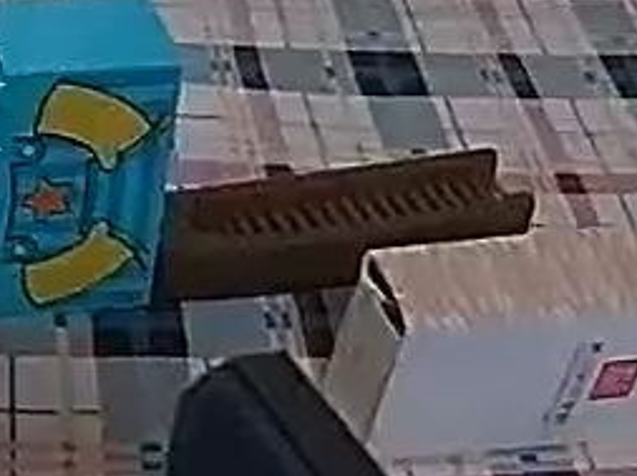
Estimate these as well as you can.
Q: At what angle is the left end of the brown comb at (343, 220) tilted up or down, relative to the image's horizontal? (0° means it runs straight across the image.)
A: 13 degrees down
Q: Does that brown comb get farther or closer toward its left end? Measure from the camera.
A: closer
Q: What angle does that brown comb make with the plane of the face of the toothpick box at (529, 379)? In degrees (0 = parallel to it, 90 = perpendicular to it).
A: 11 degrees
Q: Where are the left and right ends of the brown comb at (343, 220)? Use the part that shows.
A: (154, 260) and (529, 176)
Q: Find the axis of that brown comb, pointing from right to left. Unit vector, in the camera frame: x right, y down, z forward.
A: (-0.87, 0.17, -0.46)
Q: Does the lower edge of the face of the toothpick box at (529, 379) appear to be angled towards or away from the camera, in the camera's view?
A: away from the camera
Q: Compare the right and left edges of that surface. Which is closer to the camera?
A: the left edge
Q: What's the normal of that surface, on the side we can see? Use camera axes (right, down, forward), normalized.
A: (0.28, 0.64, -0.72)
